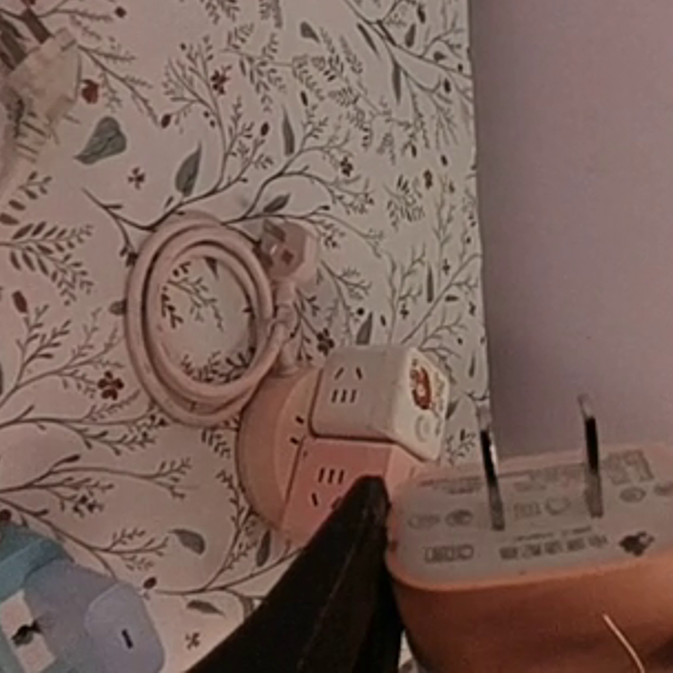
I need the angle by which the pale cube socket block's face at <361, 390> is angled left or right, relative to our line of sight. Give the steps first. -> Normal (right, down, forward): [-0.51, -0.47, -0.72]
Result: 32 degrees left
